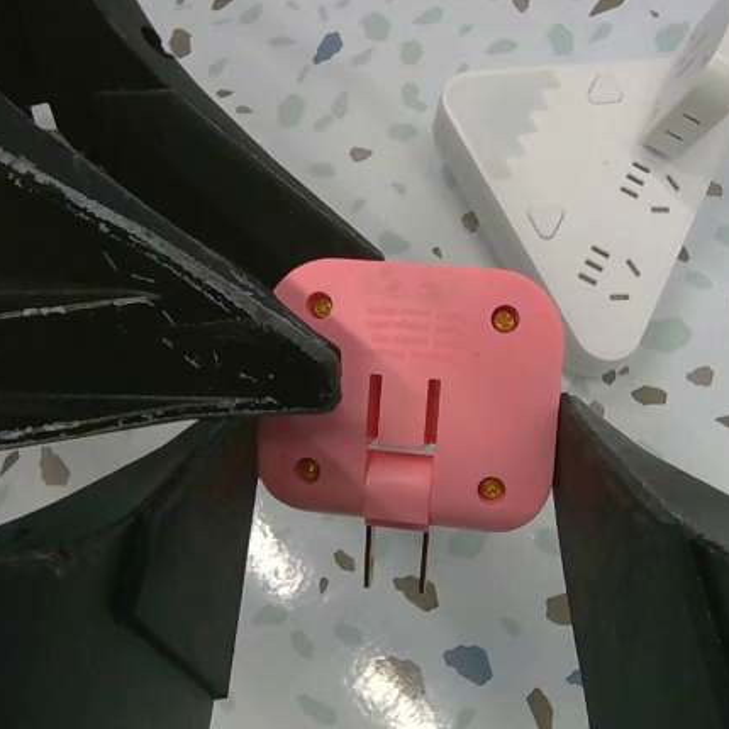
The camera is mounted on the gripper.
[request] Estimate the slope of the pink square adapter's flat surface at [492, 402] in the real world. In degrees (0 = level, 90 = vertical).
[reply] 17 deg
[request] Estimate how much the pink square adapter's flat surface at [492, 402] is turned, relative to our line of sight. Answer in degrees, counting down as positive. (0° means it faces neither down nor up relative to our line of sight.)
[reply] 4
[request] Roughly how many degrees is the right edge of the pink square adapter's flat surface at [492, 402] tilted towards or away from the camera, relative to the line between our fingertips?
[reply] 7 deg towards
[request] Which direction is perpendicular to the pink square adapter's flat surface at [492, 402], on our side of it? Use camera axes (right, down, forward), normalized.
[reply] (-0.19, 0.02, -0.98)
